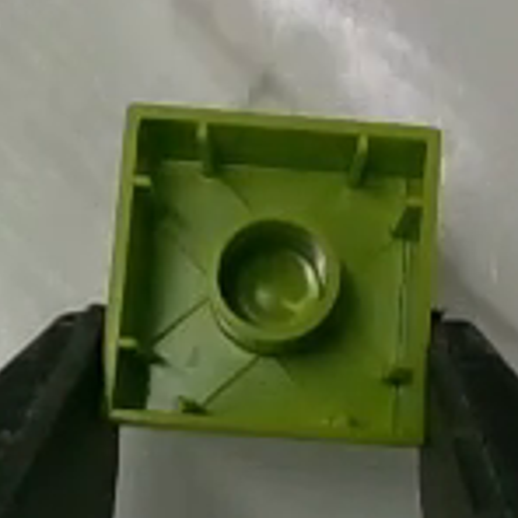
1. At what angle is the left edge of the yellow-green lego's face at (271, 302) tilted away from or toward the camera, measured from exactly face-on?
toward by 1 degree
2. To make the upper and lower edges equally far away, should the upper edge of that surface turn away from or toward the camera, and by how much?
turn it toward the camera by 7 degrees
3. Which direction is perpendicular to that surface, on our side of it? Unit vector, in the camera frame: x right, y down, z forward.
(0.01, -0.16, -0.99)
